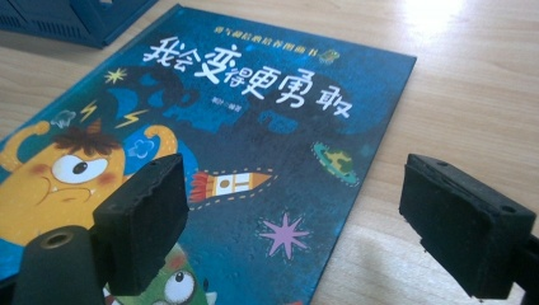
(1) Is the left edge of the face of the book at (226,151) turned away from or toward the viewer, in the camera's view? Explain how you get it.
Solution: Normal (right, down, forward): (-0.12, -0.57, -0.82)
Result: Away
